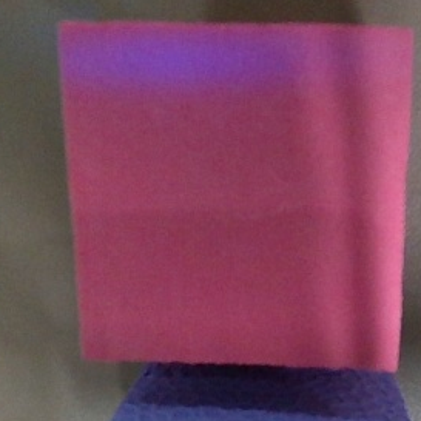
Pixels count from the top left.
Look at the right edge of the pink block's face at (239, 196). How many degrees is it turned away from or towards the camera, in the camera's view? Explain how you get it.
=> Normal (right, down, forward): [-0.21, 0.06, -0.98]
Result: 9 degrees towards
